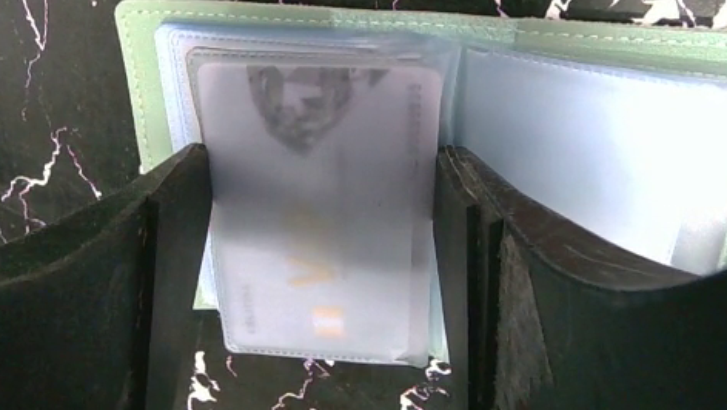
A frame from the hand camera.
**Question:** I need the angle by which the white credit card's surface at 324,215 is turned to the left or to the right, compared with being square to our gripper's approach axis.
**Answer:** To the left by 8°

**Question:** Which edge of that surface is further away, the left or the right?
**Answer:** The left edge

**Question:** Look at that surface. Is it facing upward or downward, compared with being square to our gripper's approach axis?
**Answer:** Upward

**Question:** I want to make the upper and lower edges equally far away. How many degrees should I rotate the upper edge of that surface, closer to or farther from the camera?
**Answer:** Turn it farther from the camera by 36°

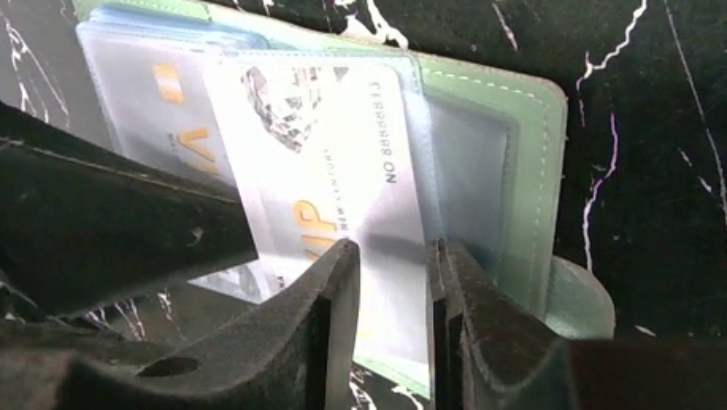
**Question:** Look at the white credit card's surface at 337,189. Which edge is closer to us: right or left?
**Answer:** The right edge

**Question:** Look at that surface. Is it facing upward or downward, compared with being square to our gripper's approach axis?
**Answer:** Upward

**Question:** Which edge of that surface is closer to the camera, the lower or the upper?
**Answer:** The upper edge

